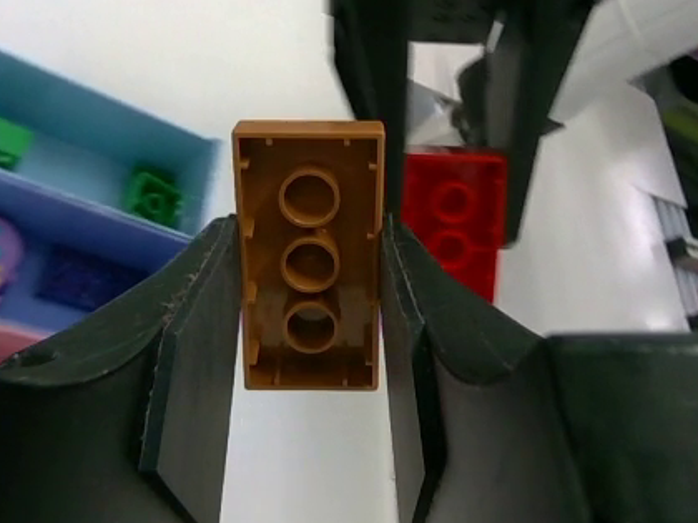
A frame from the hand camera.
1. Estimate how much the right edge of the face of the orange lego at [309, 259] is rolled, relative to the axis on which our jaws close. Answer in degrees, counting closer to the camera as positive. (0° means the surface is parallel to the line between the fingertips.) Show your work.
Normal (right, down, forward): (-0.03, 0.46, -0.89)
Line between the fingertips: (1.00, -0.01, 0.01)
Result: 3
